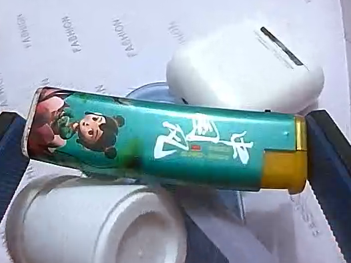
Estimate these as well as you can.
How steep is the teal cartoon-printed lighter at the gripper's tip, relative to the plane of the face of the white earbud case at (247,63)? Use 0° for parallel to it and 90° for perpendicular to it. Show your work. Ends: left (27,118); right (310,158)
Axis, right to left (right, down, forward): [-0.99, -0.14, 0.03]
Other normal: [0.20, -0.48, -0.86]
Result: 9°
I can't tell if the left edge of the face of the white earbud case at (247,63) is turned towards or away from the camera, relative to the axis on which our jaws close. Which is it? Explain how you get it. Normal (right, down, forward): [0.20, -0.48, -0.86]
Line between the fingertips: [1.00, 0.00, 0.03]
Result: towards the camera
